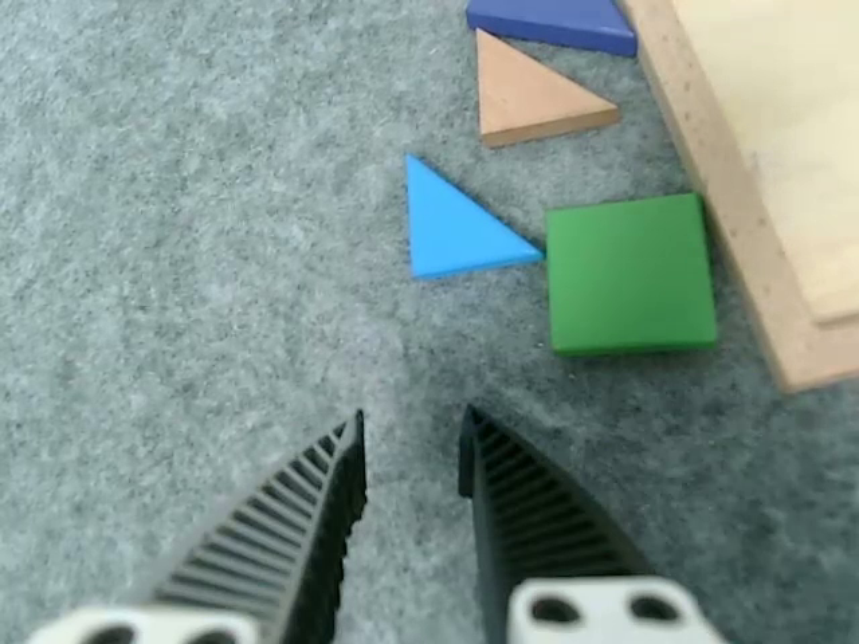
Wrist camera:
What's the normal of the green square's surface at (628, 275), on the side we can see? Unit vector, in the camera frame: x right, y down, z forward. [-0.27, -0.23, -0.93]
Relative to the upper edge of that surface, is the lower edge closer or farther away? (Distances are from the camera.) Closer
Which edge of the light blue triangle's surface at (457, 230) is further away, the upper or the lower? Upper
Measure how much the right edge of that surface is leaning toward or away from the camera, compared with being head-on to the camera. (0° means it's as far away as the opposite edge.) Toward by 12°
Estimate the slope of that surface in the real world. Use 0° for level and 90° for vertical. 2°
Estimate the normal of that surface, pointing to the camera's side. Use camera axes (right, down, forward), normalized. [-0.24, -0.21, -0.95]
